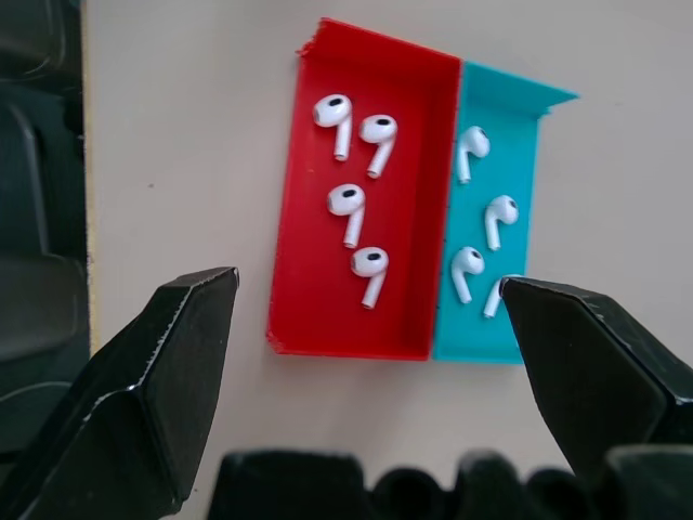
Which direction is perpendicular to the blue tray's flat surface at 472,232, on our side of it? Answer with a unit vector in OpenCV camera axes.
x=0.30, y=-0.02, z=-0.95
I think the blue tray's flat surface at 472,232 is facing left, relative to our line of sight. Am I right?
no
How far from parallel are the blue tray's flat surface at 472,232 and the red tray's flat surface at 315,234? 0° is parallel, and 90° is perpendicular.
2°
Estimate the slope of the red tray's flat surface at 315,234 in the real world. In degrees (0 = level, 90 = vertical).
1°
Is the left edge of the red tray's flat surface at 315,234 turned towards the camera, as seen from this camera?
yes
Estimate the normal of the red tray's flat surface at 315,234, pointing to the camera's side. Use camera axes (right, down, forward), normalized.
x=0.28, y=0.01, z=-0.96
